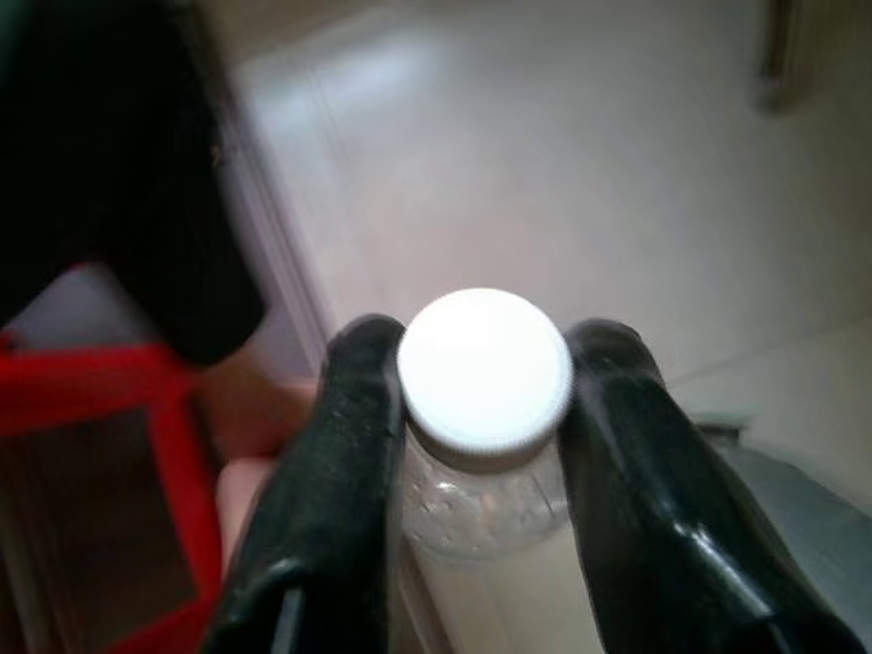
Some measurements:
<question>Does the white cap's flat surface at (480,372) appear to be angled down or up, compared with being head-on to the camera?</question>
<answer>up</answer>
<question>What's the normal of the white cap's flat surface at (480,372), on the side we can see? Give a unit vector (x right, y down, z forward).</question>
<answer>(-0.03, -0.55, -0.83)</answer>
